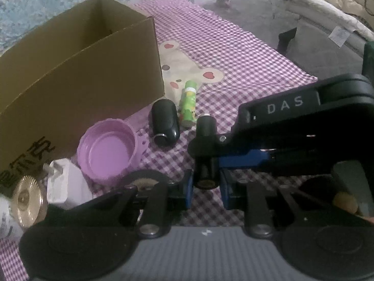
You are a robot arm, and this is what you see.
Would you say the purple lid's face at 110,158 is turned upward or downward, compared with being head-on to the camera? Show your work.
Normal (right, down, forward): (0.08, -0.48, -0.87)
Result: upward

